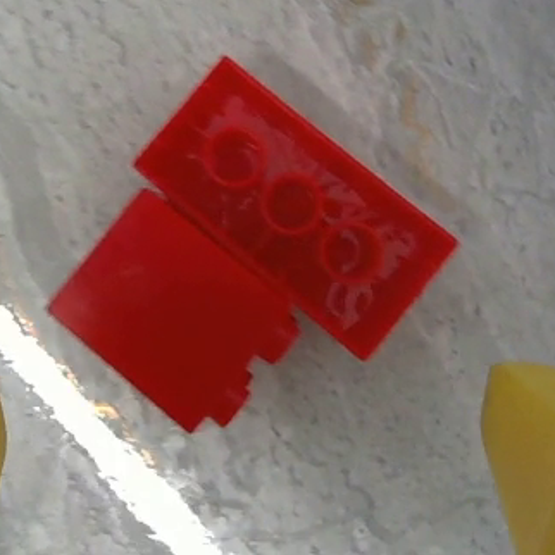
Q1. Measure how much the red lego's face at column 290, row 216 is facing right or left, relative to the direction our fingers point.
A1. Left by 2°.

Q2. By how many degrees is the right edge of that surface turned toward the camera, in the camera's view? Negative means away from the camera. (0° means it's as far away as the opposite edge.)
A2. -2

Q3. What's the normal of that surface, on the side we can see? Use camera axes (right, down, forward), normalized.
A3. [0.02, 0.07, -1.00]

